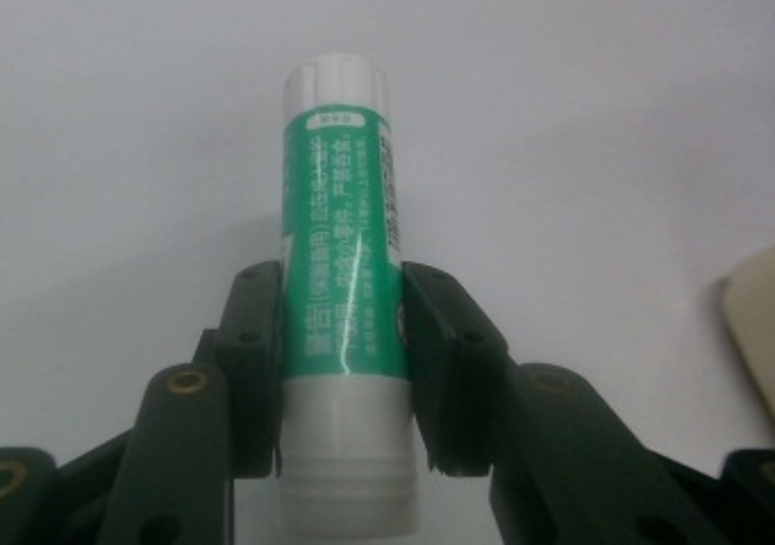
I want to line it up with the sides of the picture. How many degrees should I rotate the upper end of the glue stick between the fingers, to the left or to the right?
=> Turn it 2 deg right.
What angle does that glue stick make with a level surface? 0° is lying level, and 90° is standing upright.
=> 9 deg.
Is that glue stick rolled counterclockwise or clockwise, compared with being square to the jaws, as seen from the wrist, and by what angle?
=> 1 deg CCW.
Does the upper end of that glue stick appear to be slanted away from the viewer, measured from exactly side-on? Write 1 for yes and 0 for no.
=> 1
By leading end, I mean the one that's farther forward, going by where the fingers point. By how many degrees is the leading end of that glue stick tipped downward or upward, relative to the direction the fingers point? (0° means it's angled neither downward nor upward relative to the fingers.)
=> 58 deg up.
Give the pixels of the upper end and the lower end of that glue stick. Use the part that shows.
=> (333, 54) and (354, 537)
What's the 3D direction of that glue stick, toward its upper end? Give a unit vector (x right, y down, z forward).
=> (-0.06, -0.97, 0.24)
